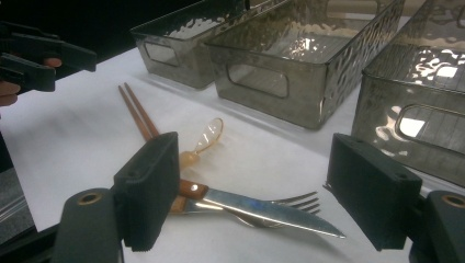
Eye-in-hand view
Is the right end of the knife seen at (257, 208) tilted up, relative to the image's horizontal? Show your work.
Ends: right (345, 231); left (178, 187)
Result: No.
